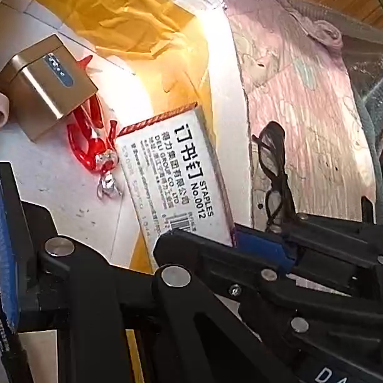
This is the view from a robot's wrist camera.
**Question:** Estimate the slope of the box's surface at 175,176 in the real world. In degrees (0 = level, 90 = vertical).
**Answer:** 69 degrees.

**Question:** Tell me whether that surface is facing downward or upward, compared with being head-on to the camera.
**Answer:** Down.

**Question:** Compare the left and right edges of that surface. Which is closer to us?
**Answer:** Right.

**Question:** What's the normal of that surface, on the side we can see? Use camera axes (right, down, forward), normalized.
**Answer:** [-0.19, 0.30, -0.93]

